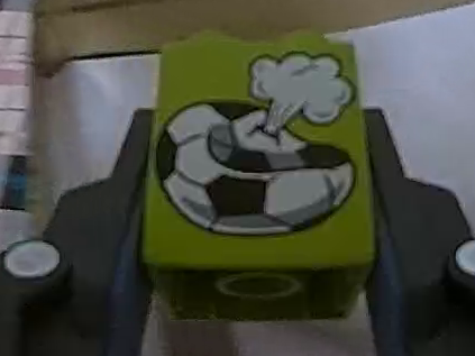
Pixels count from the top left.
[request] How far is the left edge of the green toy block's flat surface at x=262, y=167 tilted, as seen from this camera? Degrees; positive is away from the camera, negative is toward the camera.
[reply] 0
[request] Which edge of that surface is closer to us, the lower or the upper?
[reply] Lower.
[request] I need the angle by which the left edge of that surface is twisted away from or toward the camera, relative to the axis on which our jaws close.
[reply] 1 degree away.
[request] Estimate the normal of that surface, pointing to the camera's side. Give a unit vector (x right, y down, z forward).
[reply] [-0.03, -0.45, -0.89]
